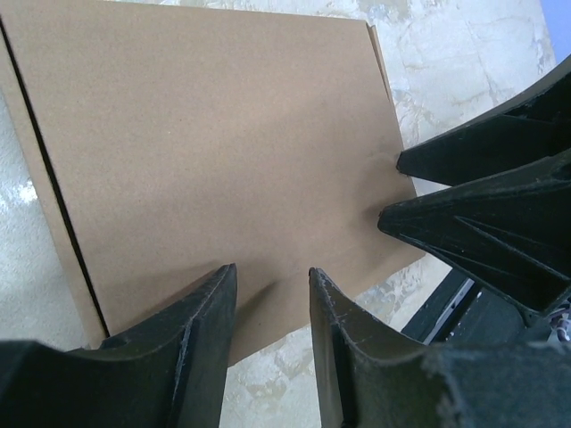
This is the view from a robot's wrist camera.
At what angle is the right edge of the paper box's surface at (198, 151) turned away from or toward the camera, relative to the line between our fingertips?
34 deg away

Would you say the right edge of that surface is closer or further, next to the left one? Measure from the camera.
further

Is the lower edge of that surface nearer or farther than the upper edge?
nearer

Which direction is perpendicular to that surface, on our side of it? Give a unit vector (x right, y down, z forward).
(0.56, -0.09, -0.82)

